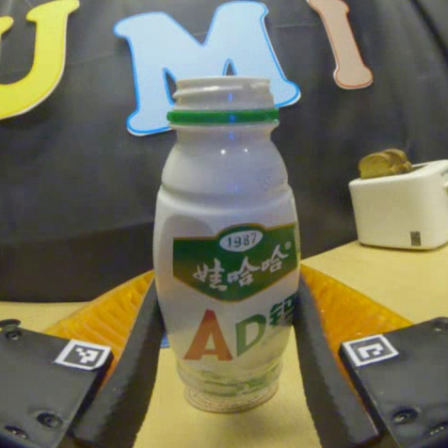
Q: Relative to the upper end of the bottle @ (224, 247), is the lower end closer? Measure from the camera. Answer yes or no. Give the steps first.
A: Ends: lower (222, 411); upper (225, 76)
Axis, upper to lower (right, down, forward): [0.00, 0.94, 0.33]
Result: No.
